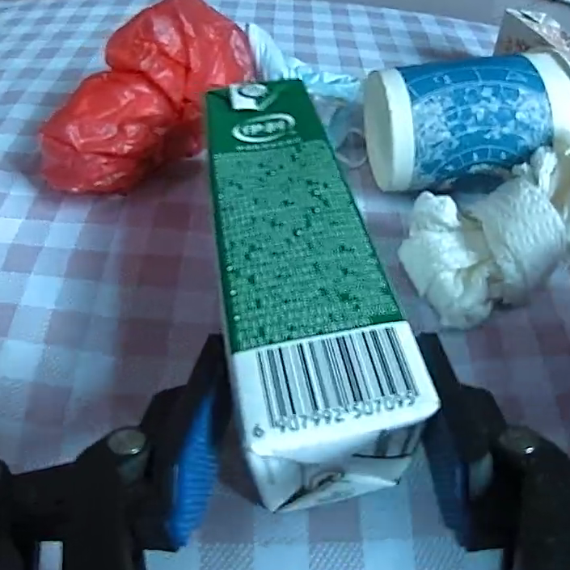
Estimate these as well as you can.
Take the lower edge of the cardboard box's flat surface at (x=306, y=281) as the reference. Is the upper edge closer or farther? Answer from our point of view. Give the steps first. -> Normal (right, down, forward): x=-0.05, y=-0.61, z=-0.79
Result: Farther
